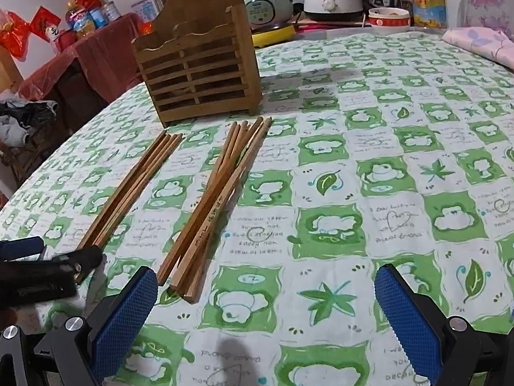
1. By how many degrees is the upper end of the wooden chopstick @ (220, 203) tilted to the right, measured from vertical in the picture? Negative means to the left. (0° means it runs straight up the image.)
30
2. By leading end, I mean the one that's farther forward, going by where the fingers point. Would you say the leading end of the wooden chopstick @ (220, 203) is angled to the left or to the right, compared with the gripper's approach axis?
To the right.
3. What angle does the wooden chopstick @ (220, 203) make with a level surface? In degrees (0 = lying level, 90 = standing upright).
3°.
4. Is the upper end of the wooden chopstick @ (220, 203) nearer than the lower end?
No.
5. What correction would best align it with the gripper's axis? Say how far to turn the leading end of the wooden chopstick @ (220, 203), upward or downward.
Turn it 28° downward.
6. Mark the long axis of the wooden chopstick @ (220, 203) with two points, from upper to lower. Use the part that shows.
(270, 118) and (173, 289)
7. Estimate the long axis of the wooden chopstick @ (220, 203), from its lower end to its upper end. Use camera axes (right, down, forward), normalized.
[0.30, -0.65, 0.70]
